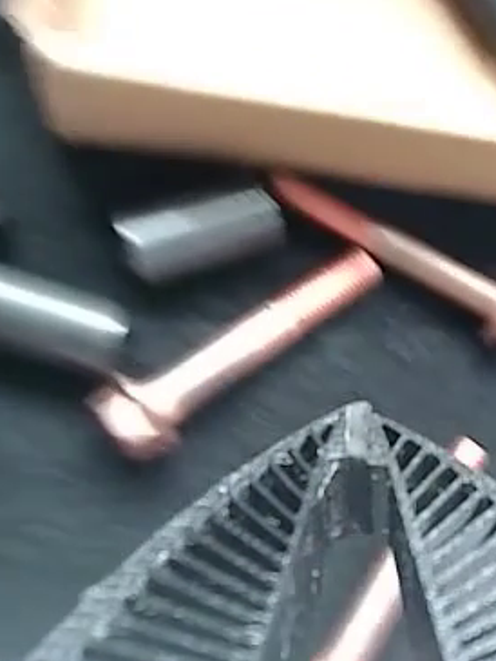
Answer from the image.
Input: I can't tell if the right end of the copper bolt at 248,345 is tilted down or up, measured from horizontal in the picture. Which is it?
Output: Up.
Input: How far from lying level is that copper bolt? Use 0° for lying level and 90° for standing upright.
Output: 5 degrees.
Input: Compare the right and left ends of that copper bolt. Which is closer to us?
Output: The left end.
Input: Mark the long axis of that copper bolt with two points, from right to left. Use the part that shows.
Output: 373,260 and 110,438
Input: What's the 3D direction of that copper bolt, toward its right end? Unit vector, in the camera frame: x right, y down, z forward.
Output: x=0.78, y=-0.54, z=0.33
